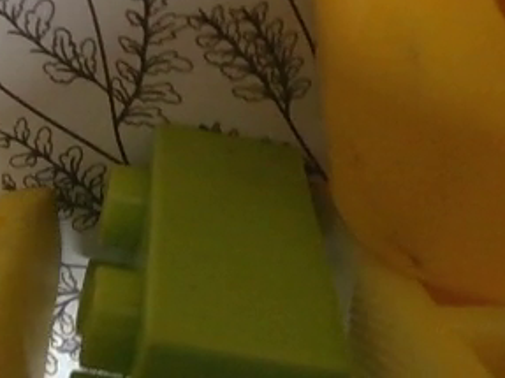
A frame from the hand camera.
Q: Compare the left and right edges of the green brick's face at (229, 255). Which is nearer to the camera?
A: The left edge.
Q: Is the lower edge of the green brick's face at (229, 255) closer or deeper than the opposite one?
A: Closer.
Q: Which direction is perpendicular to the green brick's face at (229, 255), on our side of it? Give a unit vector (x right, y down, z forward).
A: (0.22, -0.74, -0.63)
